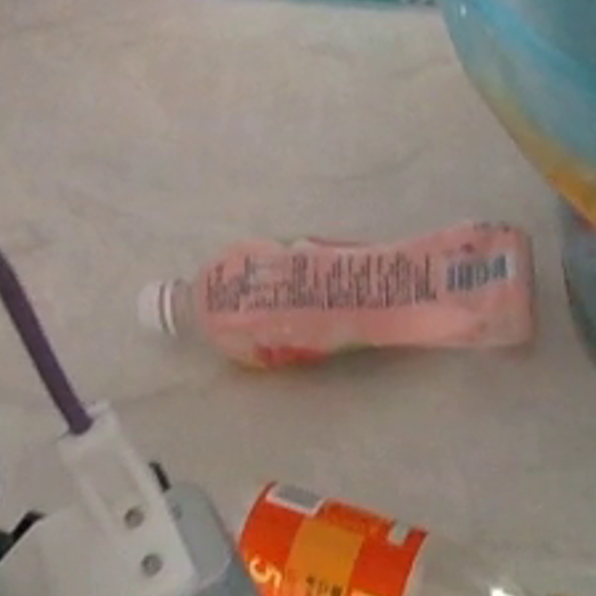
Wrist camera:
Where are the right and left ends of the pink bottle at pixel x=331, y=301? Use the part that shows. x=533, y=292 and x=139, y=309
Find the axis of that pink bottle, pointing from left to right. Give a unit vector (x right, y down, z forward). [0.98, -0.04, -0.21]
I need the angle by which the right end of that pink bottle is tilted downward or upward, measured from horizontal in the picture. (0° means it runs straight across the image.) up by 2 deg
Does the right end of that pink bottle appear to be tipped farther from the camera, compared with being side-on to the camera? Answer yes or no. no
